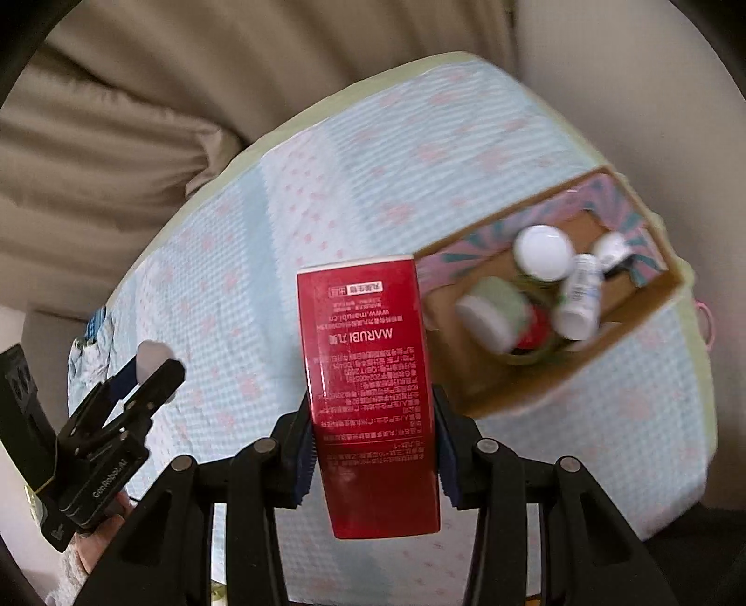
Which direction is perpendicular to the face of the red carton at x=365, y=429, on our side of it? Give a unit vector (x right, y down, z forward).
[-0.09, -0.14, -0.99]
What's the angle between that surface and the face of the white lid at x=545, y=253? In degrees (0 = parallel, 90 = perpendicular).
16°.
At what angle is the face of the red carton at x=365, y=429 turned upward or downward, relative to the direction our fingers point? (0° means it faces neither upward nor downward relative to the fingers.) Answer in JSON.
{"direction": "up", "degrees": 20}
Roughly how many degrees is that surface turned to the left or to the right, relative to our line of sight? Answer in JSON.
{"direction": "left", "degrees": 7}
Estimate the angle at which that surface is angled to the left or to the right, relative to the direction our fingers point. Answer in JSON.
{"direction": "left", "degrees": 6}
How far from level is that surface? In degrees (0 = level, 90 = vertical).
17°.
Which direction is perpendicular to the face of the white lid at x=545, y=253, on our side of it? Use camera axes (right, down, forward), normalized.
[-0.35, -0.17, -0.92]
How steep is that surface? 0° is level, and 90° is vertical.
3°.
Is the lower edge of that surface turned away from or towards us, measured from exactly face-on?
Towards.
